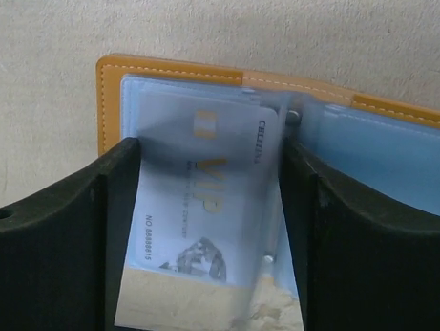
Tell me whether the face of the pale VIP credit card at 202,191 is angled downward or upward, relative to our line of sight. Downward.
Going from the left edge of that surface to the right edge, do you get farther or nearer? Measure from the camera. Nearer.
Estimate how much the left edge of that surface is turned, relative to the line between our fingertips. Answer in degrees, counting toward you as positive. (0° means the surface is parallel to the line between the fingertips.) -8
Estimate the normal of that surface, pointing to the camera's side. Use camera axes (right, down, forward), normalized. [-0.12, 0.48, -0.87]
